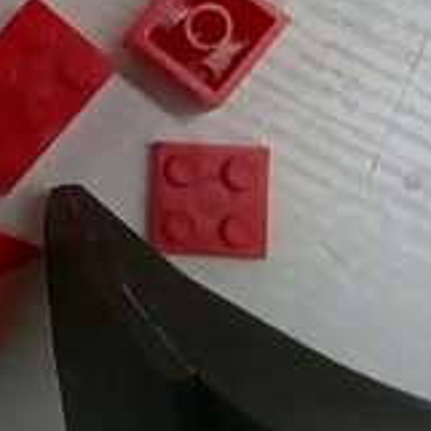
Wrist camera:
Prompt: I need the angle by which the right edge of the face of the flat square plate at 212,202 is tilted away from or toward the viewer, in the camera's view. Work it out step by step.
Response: Normal (right, down, forward): x=0.16, y=0.03, z=-0.99
Result: away from the viewer by 9°

